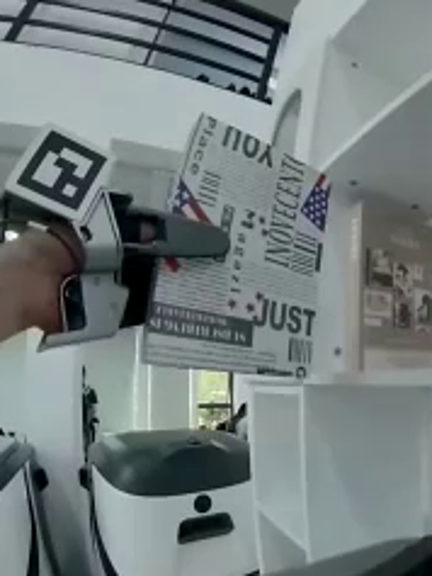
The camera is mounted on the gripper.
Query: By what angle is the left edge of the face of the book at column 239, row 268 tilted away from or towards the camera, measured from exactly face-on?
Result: 24° towards
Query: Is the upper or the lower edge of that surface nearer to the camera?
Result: lower
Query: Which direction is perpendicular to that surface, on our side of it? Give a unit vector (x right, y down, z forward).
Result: x=0.35, y=-0.16, z=-0.92
